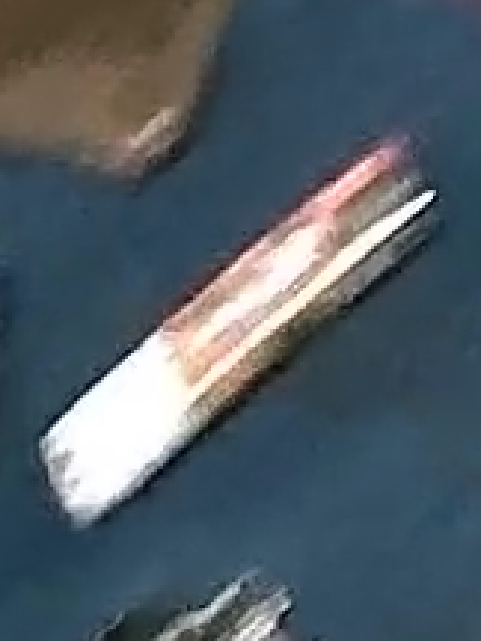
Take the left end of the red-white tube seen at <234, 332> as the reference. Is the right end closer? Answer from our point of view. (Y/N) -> Y
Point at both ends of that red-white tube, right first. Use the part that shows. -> <421, 169> and <55, 502>
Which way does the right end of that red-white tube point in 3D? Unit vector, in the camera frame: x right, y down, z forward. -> x=0.77, y=-0.63, z=-0.14
